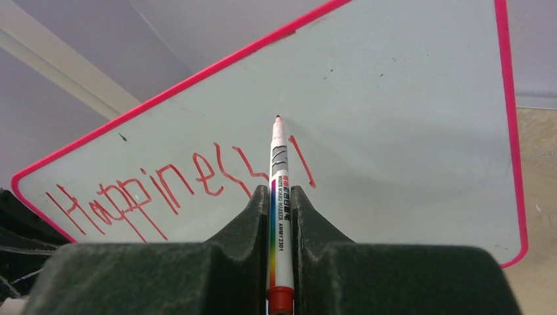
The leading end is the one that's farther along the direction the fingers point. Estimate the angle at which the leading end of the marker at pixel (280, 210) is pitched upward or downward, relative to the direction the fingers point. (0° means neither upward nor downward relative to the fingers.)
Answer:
13° downward
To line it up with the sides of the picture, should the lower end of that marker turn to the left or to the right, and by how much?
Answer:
turn it 1° to the left
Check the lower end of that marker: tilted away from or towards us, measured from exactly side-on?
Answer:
towards us
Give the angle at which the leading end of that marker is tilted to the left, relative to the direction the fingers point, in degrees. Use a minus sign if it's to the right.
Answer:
1
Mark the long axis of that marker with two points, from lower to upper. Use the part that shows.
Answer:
(281, 314) and (278, 115)
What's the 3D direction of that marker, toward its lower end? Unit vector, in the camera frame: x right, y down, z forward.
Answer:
[0.01, 0.55, -0.84]
